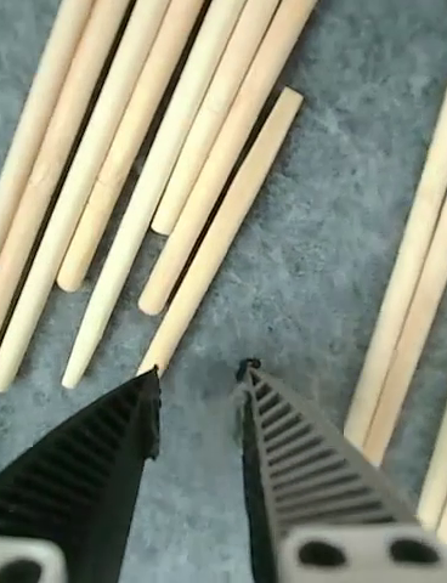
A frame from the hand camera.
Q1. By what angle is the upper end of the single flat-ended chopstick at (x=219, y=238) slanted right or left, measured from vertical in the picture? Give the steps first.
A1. Ends: upper (x=294, y=90); lower (x=149, y=375)
Result: 27° right

